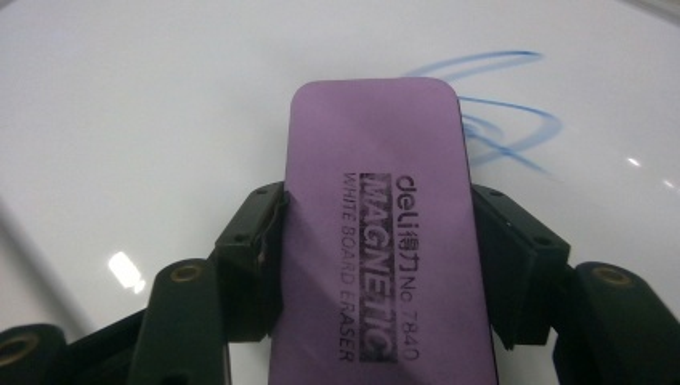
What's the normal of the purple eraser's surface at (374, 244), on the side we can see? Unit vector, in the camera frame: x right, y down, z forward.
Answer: [-0.06, -0.30, -0.95]
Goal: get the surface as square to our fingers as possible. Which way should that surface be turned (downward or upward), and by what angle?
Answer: turn it down by 36 degrees
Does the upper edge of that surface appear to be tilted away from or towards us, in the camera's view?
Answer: away
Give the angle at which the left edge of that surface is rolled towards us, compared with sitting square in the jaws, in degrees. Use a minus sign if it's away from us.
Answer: -4
